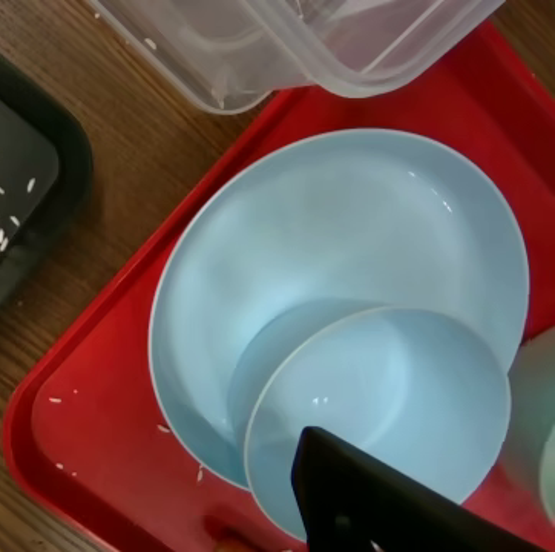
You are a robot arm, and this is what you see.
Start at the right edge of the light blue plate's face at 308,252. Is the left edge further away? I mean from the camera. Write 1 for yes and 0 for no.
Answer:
0
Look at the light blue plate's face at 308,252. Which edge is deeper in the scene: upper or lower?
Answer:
Lower
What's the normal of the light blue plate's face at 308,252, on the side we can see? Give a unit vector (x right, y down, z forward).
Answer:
x=0.47, y=0.25, z=-0.85
